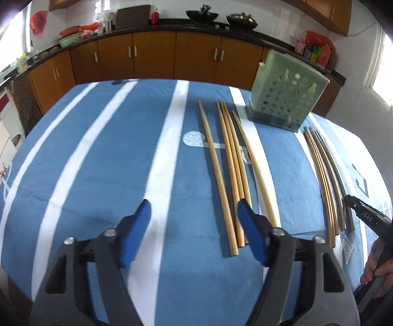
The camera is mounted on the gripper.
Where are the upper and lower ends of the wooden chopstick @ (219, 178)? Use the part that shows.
(199, 101) and (235, 255)
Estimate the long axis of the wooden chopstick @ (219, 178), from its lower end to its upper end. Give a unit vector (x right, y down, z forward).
(-0.12, -0.78, 0.61)
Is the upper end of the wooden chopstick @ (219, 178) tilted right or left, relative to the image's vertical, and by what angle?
13 deg left
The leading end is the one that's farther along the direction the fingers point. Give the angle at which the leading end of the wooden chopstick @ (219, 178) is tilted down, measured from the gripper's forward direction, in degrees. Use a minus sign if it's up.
-37
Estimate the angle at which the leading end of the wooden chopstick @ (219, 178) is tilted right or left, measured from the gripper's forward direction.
8 deg left
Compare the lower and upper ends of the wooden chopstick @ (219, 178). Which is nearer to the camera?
the lower end
